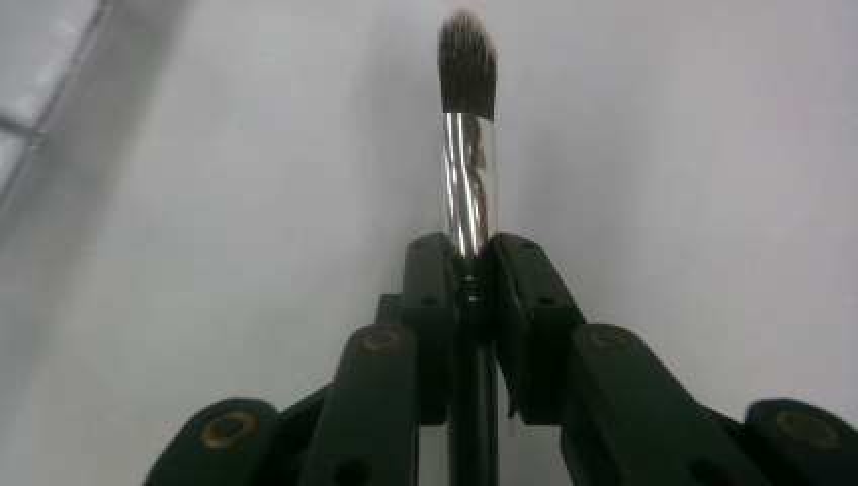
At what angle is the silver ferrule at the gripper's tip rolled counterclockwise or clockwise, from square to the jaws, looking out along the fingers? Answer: 2° counterclockwise.
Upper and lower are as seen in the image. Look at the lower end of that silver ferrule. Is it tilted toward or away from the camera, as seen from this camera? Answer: Away from the camera.
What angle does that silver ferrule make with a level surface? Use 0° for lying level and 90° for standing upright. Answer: 18°.
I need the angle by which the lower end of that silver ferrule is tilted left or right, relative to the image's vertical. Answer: 0°.
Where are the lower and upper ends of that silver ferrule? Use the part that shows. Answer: (471, 260) and (470, 113)
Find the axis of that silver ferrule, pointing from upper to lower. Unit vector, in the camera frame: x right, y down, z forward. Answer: (0.03, 0.96, 0.26)
